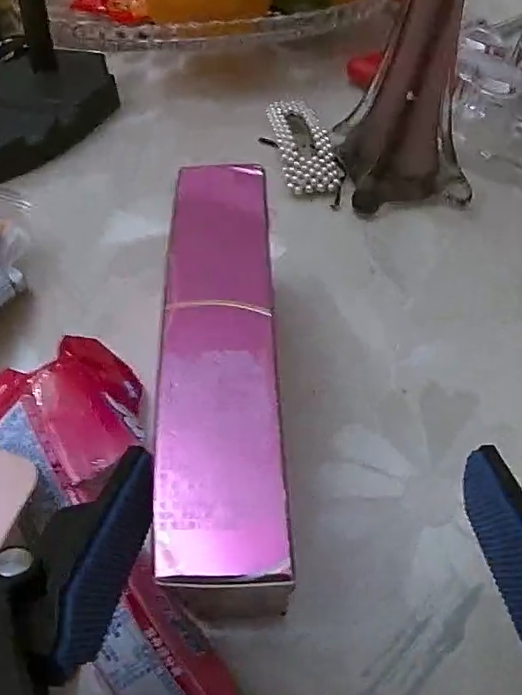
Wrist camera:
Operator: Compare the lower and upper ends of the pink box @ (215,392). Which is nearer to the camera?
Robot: lower
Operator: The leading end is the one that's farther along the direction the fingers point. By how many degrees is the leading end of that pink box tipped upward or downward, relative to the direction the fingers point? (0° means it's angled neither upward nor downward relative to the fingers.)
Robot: up by 38°
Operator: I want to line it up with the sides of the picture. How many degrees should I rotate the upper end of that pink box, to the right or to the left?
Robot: turn it right by 2°
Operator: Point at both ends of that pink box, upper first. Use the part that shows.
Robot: (215,165) and (227,617)
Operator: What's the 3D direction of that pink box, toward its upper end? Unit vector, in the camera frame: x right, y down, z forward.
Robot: x=-0.06, y=-0.83, z=0.55
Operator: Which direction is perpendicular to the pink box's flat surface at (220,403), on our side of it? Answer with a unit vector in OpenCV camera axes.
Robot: x=0.00, y=-0.55, z=-0.83
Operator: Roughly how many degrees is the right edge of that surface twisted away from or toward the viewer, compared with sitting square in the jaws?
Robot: away by 4°
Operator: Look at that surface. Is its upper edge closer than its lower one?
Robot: no
